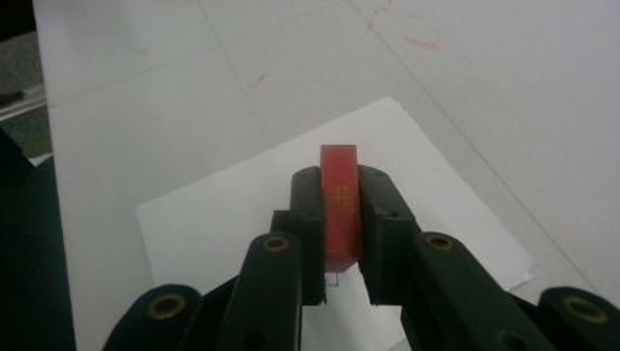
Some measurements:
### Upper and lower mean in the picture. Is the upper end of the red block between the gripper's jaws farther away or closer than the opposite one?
Farther away

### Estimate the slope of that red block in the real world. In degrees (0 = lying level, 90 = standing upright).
1 degree

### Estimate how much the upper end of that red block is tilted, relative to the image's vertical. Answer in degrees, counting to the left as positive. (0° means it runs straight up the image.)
3

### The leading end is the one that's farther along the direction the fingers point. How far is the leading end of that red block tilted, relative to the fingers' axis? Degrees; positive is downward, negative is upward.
-45

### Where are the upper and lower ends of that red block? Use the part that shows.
(338,145) and (344,271)

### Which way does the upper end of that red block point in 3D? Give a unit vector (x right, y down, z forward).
[0.00, -0.89, 0.46]

